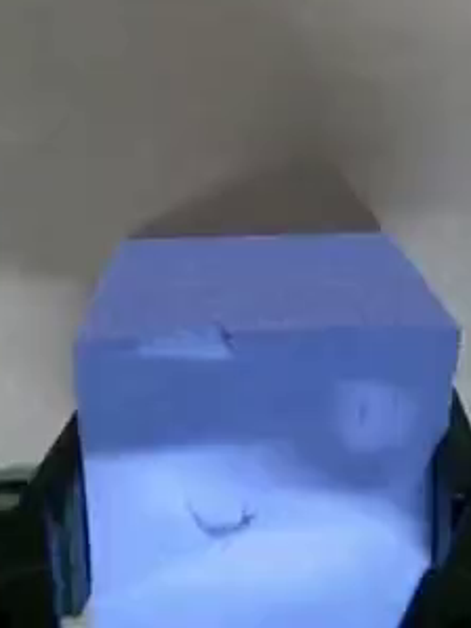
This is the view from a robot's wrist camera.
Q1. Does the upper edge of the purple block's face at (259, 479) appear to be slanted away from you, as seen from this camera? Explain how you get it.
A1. Normal (right, down, forward): x=0.02, y=0.34, z=-0.94
Result: no

